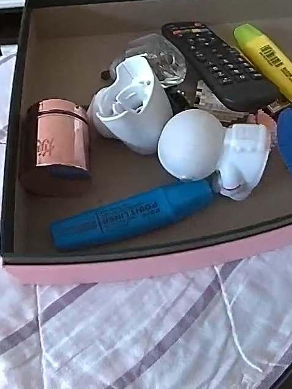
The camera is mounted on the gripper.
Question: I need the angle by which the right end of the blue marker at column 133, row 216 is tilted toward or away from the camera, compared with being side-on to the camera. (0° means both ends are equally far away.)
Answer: 4 degrees away.

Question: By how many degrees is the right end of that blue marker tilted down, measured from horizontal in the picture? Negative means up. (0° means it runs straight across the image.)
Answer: -19

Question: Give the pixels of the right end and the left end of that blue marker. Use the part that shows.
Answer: column 211, row 185 and column 52, row 240

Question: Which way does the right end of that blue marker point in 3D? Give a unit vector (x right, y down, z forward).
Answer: [0.93, -0.35, 0.12]

